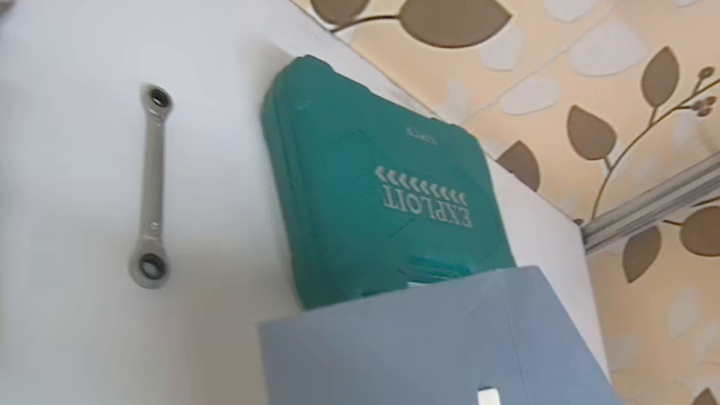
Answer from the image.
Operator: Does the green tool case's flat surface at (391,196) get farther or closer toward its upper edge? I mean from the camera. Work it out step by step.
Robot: Normal (right, down, forward): x=0.64, y=-0.46, z=-0.61
Result: Farther
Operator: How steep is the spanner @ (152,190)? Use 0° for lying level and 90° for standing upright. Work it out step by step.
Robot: Ends: upper (157,86); lower (148,288)
Axis, lower to upper (right, down, forward): x=-0.09, y=-0.82, z=0.57
Up: x=0.65, y=-0.47, z=-0.60
Result: 1°
